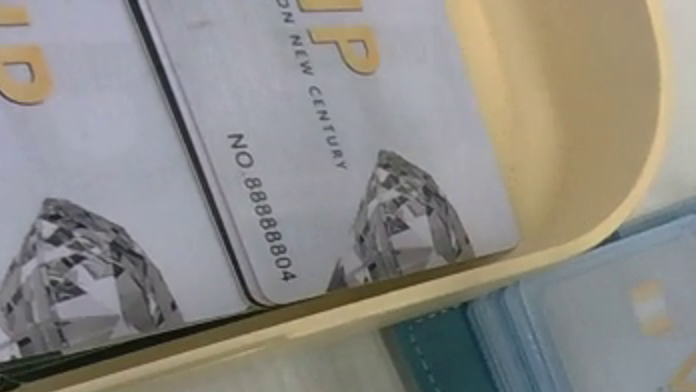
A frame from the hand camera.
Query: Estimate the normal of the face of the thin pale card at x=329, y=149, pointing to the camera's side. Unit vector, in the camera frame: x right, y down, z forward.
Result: (0.35, -0.31, -0.89)
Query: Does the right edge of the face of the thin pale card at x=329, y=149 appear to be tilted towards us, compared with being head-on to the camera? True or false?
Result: False
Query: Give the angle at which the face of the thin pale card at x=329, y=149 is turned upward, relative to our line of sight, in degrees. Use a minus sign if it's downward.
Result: 21
